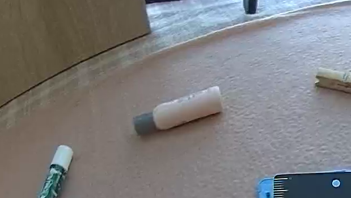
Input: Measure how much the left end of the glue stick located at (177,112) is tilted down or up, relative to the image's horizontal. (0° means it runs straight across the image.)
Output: 19° down
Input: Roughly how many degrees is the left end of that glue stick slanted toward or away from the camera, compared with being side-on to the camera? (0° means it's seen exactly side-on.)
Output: 6° away
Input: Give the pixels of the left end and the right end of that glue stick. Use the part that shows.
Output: (134,128) and (221,98)
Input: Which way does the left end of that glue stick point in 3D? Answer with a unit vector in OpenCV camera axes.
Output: (-0.95, 0.29, 0.09)
